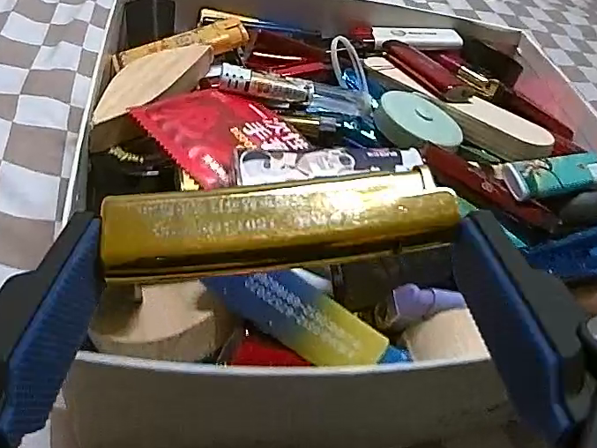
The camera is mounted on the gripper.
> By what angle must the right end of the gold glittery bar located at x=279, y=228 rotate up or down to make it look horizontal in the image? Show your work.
Ends: right x=457, y=202; left x=99, y=243
Result: turn it 6 deg down
